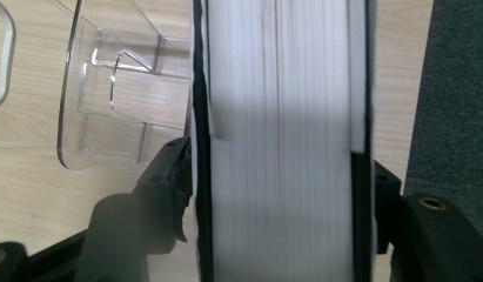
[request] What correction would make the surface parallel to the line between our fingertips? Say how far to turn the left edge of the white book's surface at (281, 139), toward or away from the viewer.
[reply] Turn it toward the viewer by 6°.
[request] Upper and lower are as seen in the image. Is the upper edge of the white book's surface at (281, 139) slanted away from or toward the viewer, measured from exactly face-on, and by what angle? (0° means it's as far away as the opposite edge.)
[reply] Toward the viewer by 3°.
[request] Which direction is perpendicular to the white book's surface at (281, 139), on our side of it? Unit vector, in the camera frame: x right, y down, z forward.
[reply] [-0.07, 0.05, -1.00]
